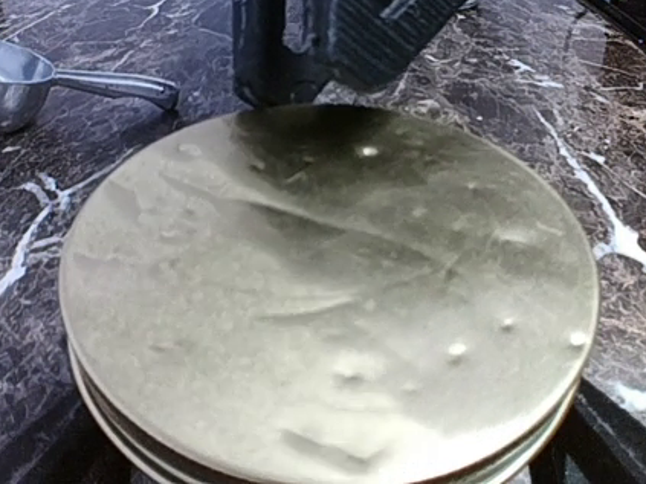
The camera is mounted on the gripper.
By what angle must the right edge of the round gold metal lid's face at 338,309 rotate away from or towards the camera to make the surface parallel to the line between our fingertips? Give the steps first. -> Normal (right, down, forward): x=0.01, y=-0.75, z=-0.66
Line between the fingertips: x=1.00, y=-0.02, z=-0.01
Result: turn it 2° towards the camera
